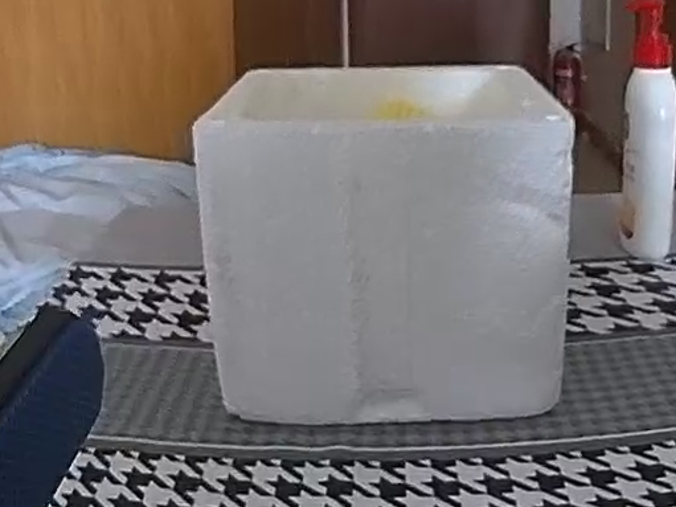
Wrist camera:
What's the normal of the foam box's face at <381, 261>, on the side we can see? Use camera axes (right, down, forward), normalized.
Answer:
(-0.05, 0.37, -0.93)
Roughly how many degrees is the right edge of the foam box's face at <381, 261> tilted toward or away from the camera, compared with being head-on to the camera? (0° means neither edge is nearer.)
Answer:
0°
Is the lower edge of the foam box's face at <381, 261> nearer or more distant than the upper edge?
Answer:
more distant
